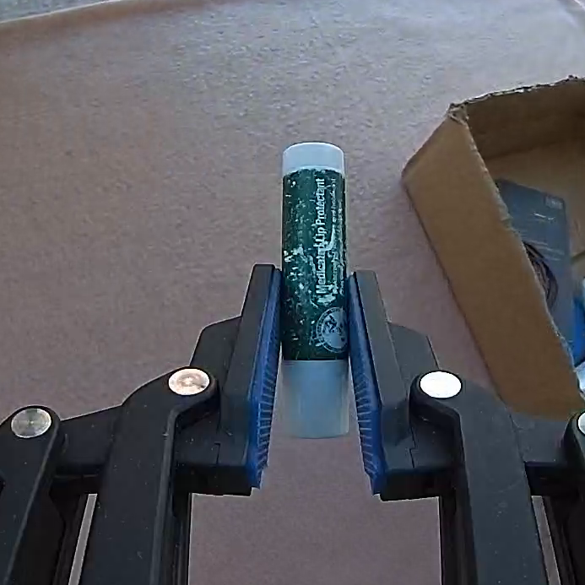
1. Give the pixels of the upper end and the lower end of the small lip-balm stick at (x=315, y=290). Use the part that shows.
(x=313, y=142) and (x=318, y=437)
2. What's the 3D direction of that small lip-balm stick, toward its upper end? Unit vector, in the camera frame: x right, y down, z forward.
(0.00, -0.98, 0.17)
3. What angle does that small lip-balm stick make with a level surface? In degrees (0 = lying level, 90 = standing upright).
7 degrees
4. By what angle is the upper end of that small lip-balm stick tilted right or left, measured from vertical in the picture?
Left by 1 degree
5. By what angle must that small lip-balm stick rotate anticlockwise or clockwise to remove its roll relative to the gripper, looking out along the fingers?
Turn it clockwise by 1 degree
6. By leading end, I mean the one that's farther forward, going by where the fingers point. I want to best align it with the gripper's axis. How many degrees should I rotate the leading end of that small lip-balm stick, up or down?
Turn it down by 48 degrees
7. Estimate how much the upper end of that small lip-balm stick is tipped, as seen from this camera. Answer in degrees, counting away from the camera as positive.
11
